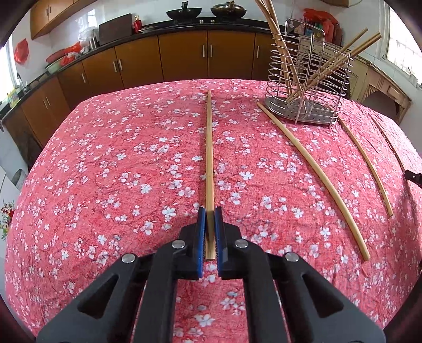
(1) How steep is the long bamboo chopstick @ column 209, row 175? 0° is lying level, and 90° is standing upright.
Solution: 0°
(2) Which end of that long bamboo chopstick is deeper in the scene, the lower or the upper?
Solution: the upper end
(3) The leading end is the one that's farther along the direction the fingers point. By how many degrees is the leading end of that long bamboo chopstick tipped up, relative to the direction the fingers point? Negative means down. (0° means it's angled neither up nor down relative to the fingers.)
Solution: 37
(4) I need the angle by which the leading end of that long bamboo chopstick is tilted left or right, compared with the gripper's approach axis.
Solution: 0°
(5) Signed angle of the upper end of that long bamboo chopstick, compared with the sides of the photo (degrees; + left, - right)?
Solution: 0
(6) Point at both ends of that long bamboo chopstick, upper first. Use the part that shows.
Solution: column 209, row 90 and column 210, row 259
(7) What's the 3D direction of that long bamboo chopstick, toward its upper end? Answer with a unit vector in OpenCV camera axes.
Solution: [-0.01, -0.79, 0.62]
